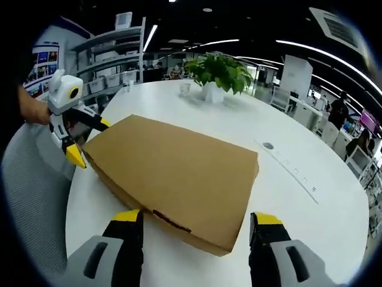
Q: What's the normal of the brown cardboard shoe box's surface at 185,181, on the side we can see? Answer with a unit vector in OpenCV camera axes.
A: [0.02, -0.82, -0.57]
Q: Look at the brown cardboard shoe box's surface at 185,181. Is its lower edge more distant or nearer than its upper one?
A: Nearer
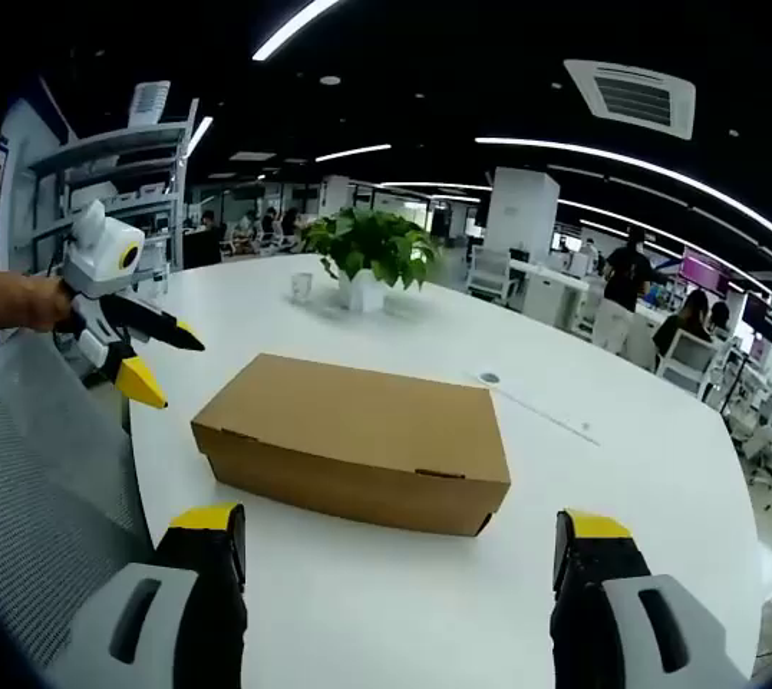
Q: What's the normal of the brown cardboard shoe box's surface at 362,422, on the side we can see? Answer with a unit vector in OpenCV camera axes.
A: [0.09, -0.91, -0.40]
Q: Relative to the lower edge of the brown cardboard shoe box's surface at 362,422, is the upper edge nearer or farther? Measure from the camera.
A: Farther
